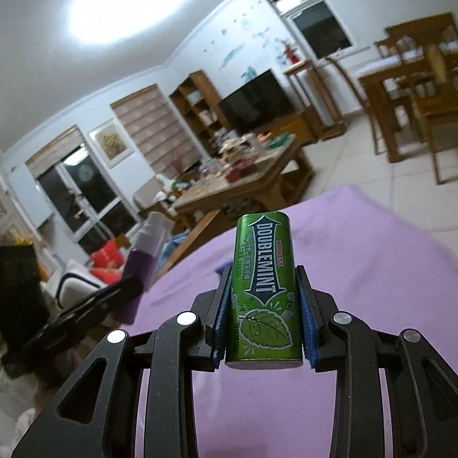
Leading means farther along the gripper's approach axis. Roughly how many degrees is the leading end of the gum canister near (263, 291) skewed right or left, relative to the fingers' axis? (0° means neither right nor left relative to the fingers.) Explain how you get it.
Ends: upper (261, 211); lower (265, 369)
Axis, lower to upper (right, down, forward): (0.07, -0.79, 0.61)
Fingers: (0.13, -0.29, 0.95)
Result: Left by 1°.
